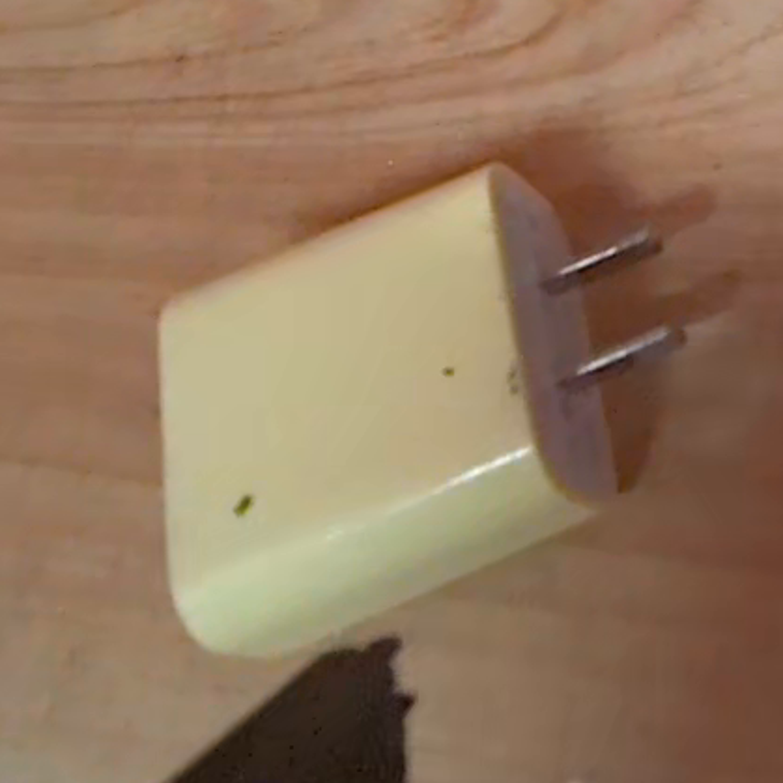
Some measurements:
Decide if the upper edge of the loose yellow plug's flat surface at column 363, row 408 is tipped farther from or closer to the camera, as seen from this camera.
Farther.
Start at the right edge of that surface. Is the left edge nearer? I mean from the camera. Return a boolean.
False
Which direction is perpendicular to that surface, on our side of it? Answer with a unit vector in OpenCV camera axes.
(-0.48, -0.22, -0.85)
